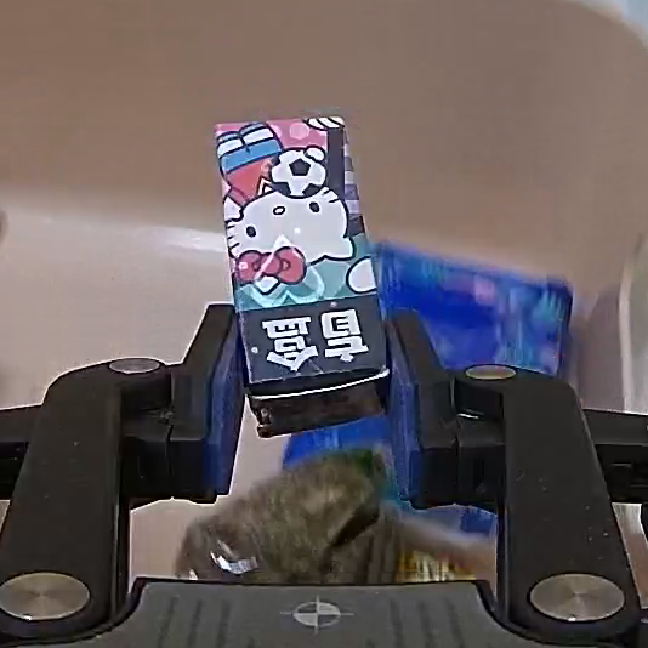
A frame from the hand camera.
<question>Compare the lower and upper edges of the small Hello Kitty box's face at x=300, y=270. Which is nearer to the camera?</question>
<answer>lower</answer>
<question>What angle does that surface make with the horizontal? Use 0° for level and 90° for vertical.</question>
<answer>12°</answer>
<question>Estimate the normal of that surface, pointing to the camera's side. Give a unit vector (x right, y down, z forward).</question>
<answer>x=-0.03, y=-0.36, z=-0.93</answer>
